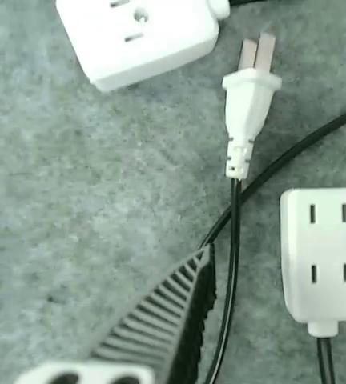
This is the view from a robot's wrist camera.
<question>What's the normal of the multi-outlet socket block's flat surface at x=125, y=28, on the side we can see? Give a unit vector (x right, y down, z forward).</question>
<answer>[-0.06, 0.02, -1.00]</answer>
